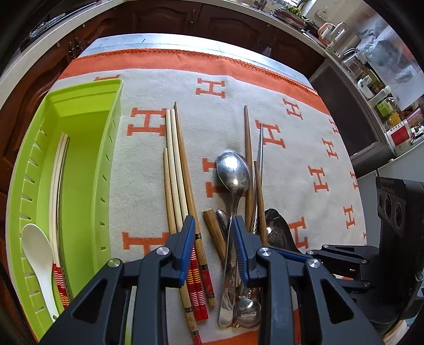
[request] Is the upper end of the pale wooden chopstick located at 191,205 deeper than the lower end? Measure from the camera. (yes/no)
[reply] Yes
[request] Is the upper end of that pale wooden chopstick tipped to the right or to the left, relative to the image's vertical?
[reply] Left
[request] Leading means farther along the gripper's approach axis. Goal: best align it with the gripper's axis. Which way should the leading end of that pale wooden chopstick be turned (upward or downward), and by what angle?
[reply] Turn it down by 58°
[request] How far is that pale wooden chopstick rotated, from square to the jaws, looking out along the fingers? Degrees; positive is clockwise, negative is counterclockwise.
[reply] -14
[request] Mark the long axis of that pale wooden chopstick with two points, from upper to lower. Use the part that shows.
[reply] 175,102 and 214,305
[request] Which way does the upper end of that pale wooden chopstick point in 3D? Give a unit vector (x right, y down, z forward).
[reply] x=-0.21, y=-0.92, z=0.33
